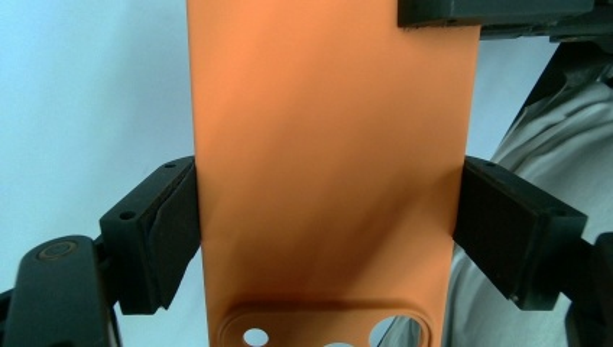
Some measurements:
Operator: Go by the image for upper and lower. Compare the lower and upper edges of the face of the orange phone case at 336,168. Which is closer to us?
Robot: The upper edge
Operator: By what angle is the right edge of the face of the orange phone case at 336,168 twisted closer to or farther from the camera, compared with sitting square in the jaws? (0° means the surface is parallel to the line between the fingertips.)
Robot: Farther from the camera by 1 deg
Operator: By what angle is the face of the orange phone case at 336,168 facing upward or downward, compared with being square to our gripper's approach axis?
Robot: Upward by 4 deg
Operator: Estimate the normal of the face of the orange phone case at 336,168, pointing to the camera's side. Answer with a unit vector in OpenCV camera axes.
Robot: [0.02, 0.24, -0.97]
